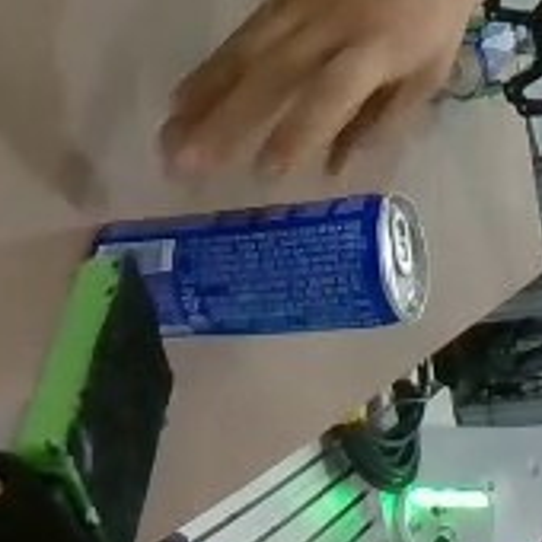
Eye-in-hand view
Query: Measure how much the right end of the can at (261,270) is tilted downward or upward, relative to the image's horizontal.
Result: Up by 3 degrees
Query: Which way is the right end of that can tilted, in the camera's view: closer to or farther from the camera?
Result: Closer
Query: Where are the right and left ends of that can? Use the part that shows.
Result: (427,260) and (95,276)
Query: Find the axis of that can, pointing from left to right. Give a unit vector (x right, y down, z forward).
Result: (0.90, -0.05, -0.43)
